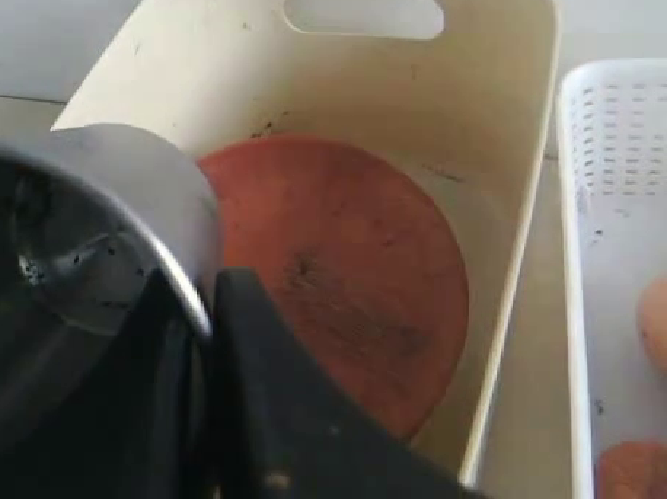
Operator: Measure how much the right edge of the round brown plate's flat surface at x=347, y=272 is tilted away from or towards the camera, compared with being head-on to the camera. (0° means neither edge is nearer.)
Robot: Towards the camera by 14°.
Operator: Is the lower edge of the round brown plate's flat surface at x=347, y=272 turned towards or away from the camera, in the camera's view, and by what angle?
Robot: Towards the camera by 26°.
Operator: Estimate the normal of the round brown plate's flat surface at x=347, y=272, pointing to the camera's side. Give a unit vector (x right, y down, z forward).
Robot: x=-0.24, y=-0.46, z=-0.86
